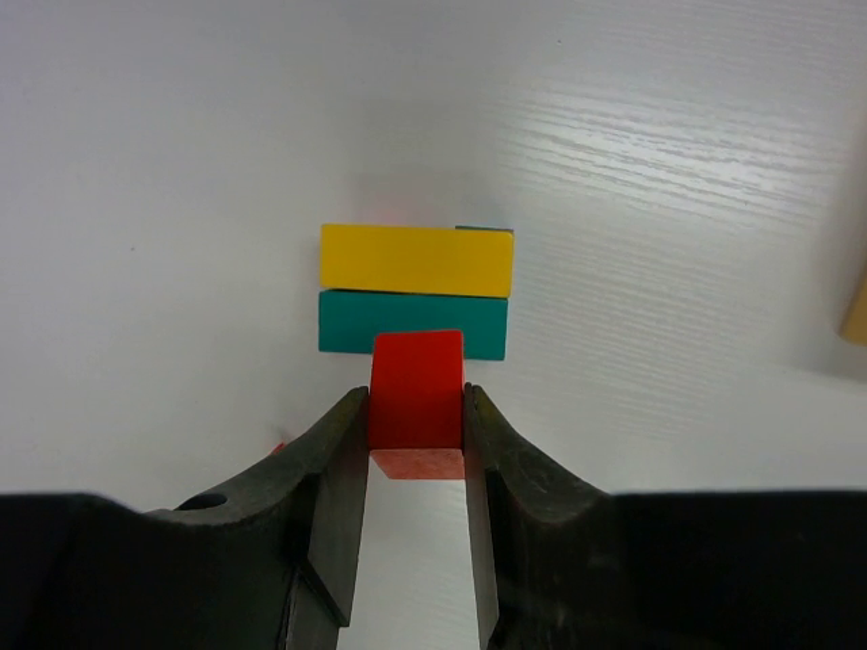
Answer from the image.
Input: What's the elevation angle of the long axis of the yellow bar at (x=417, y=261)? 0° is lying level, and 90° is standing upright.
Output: 0°.
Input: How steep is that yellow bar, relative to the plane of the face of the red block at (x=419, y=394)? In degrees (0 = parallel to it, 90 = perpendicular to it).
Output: 2°.
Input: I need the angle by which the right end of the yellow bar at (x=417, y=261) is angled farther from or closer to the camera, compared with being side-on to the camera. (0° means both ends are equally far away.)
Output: Closer by 8°.
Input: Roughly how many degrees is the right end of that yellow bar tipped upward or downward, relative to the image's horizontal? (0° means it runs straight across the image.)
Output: 0°.
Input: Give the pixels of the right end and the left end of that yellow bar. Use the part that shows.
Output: (x=512, y=262) and (x=321, y=261)
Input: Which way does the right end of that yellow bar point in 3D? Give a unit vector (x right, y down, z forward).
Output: [0.99, 0.02, -0.10]
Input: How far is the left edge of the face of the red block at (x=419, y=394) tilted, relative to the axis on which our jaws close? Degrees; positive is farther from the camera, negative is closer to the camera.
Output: 5
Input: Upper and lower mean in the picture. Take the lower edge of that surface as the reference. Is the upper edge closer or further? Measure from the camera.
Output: Further.
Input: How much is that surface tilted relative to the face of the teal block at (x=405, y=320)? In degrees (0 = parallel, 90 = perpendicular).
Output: 43°.
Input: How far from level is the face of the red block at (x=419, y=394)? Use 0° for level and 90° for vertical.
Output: 43°.
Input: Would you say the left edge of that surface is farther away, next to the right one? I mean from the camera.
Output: Yes.
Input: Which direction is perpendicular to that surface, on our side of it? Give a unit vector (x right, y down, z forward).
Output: [-0.11, -0.57, -0.82]
